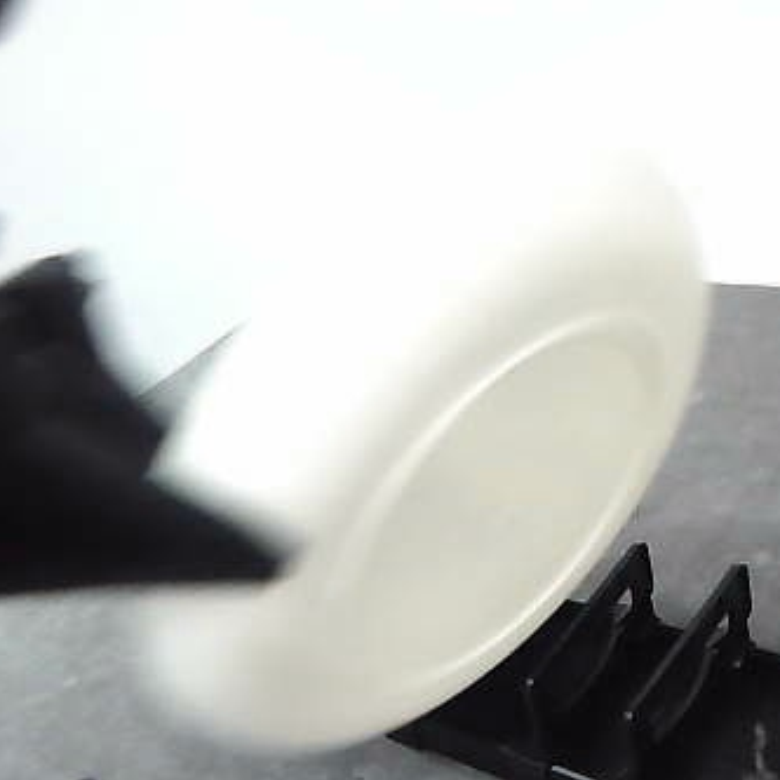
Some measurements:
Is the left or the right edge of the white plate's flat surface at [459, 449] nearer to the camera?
The left edge
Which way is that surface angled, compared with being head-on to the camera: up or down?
Down
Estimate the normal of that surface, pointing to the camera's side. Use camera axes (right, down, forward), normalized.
x=0.66, y=0.48, z=-0.58
